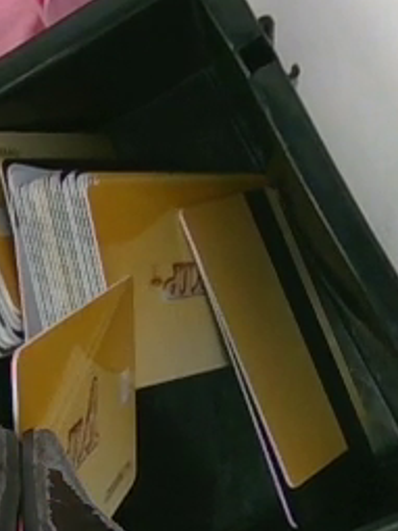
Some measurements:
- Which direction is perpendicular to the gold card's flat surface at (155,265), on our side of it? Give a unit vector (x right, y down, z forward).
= x=0.73, y=-0.26, z=-0.63
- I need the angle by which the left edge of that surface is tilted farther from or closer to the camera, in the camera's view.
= closer by 46°
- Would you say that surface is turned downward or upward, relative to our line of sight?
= up
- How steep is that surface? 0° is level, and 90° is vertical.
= 53°
